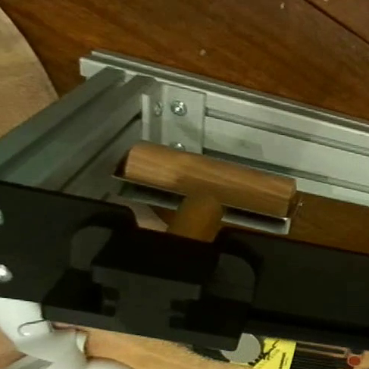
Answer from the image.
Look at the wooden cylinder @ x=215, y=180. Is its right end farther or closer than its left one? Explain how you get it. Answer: Ends: right x=293, y=201; left x=127, y=156
Axis, left to right (right, down, forward): [0.95, 0.24, -0.21]
Result: Closer
